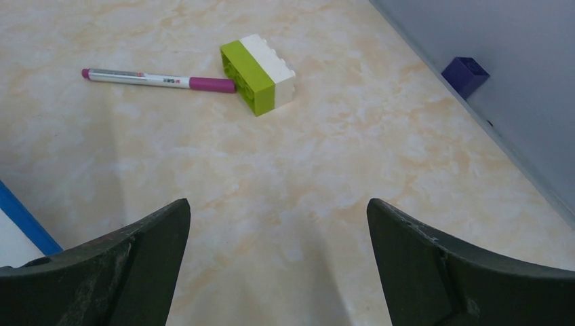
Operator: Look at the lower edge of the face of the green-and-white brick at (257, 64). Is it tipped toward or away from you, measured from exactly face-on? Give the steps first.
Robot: Normal (right, down, forward): x=0.06, y=-0.50, z=-0.87
Result: toward
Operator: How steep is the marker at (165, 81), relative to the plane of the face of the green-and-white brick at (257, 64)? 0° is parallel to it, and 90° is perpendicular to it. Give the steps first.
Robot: Ends: right (235, 86); left (82, 74)
Axis, left to right (right, down, forward): x=1.00, y=0.09, z=0.00
Other normal: x=0.06, y=-0.50, z=-0.87
Result: 1°
